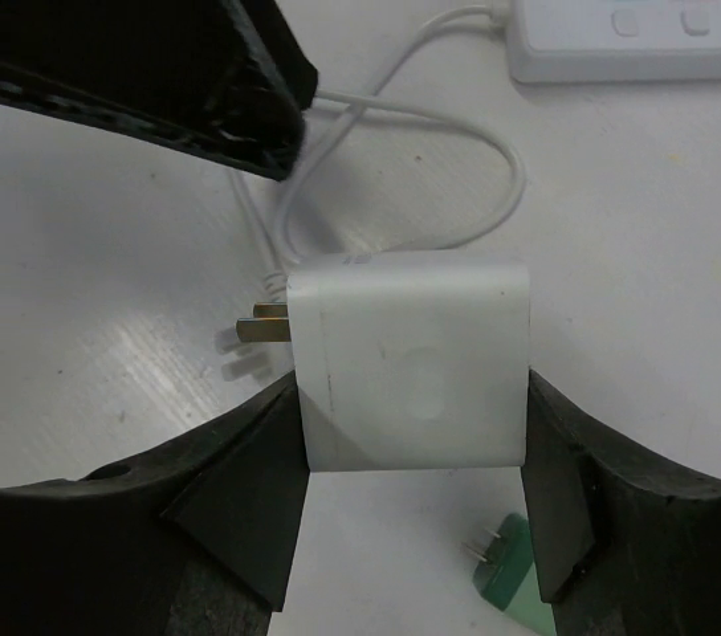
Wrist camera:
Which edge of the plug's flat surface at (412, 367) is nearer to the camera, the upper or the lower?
upper

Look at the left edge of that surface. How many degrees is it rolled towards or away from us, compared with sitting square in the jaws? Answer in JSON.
{"direction": "towards", "degrees": 1}

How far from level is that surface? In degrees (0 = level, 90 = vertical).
26 degrees

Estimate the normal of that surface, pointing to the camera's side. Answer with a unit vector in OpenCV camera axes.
x=-0.12, y=0.29, z=-0.95

